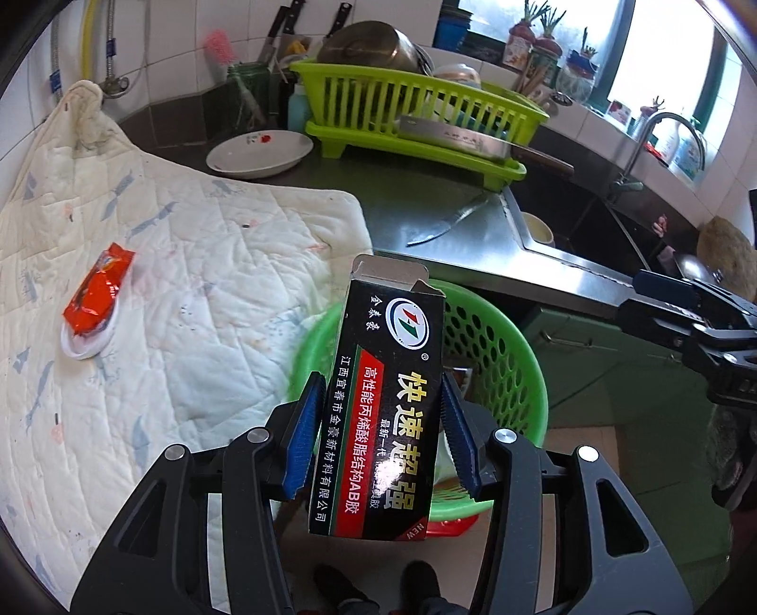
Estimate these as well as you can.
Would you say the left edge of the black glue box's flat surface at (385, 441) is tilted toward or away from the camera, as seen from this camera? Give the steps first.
Normal (right, down, forward): [0.25, -0.41, -0.88]
Result: toward
